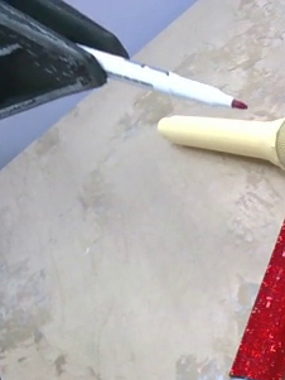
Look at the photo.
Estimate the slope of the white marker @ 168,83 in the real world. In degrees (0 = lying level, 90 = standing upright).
23°

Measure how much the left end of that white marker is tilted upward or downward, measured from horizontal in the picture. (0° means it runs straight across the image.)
up by 18°

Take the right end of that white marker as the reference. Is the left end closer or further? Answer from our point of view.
further

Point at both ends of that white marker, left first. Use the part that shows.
79,54 and 246,107

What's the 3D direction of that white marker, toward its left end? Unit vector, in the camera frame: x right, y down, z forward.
[-0.80, -0.26, 0.55]

